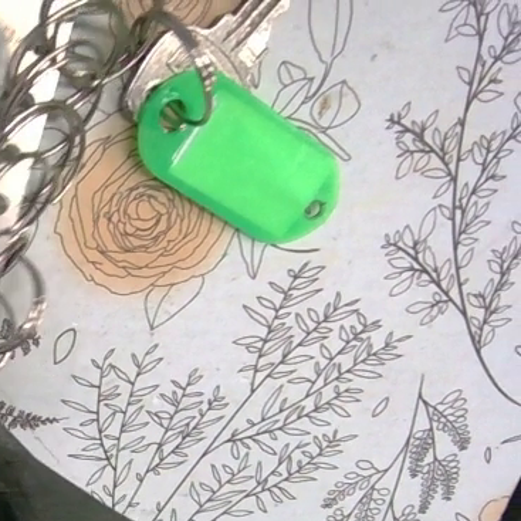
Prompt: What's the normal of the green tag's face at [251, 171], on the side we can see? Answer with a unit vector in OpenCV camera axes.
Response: (0.54, 0.33, -0.78)

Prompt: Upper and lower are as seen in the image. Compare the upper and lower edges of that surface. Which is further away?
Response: Lower

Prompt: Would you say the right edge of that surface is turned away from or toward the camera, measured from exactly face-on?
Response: Away

